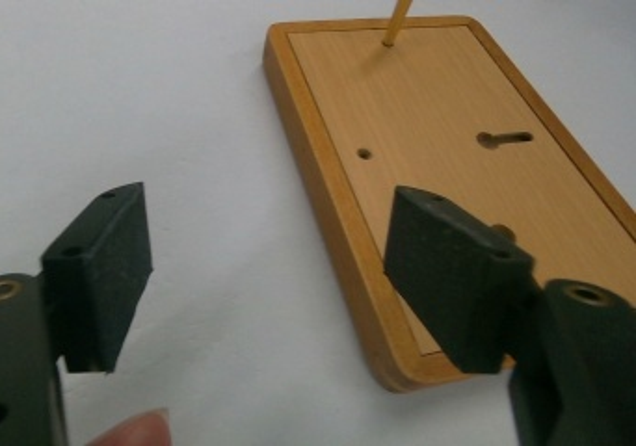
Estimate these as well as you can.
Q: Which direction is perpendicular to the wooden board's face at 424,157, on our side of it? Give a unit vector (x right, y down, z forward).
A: [0.25, -0.50, -0.83]
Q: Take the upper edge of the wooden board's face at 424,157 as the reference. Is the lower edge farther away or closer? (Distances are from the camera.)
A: closer
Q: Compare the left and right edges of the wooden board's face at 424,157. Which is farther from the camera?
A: right
